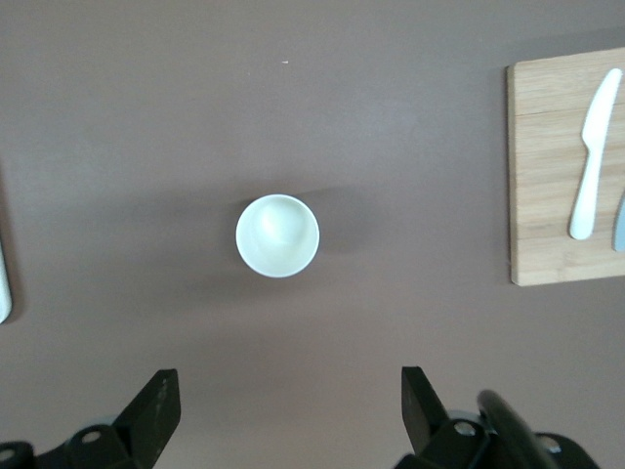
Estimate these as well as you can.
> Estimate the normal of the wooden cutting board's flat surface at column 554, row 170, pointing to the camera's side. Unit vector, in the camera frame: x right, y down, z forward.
(-0.02, 0.20, -0.98)
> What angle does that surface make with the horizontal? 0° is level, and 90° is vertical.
1 degree
